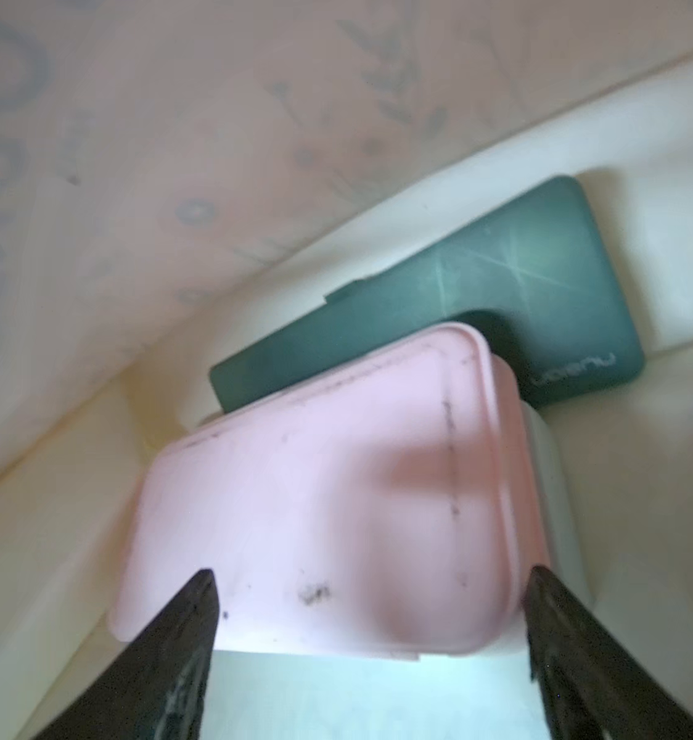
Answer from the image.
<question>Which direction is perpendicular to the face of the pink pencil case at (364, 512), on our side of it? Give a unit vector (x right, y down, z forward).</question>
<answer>[-0.64, -0.32, -0.69]</answer>
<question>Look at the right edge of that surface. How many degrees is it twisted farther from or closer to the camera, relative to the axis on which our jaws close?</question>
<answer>closer by 38°</answer>
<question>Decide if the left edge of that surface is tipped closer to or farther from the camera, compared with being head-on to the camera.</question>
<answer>farther</answer>
